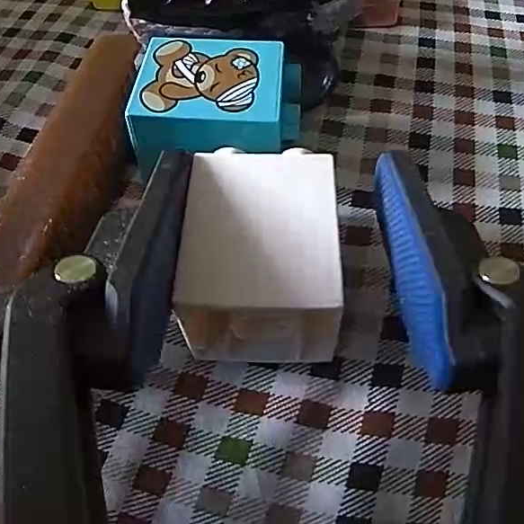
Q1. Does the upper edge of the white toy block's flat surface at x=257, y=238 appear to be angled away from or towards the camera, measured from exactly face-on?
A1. away

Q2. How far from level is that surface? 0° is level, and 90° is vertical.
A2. 7°

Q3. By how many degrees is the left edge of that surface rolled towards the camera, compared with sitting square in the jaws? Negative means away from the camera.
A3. 2

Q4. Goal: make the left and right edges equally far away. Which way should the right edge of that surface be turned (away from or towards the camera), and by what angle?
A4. 0°

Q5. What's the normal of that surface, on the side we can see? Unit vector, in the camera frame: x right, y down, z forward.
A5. x=0.00, y=-0.40, z=-0.92

